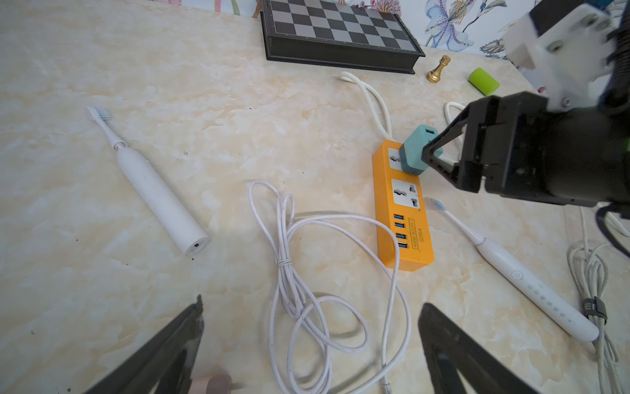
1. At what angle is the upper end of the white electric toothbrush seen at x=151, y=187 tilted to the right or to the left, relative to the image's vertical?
37° left
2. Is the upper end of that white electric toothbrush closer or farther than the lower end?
Farther
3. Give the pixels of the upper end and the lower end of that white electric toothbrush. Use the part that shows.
x=89, y=106 and x=200, y=250
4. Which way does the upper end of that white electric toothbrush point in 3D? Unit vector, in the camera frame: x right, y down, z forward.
(-0.72, -0.64, 0.25)
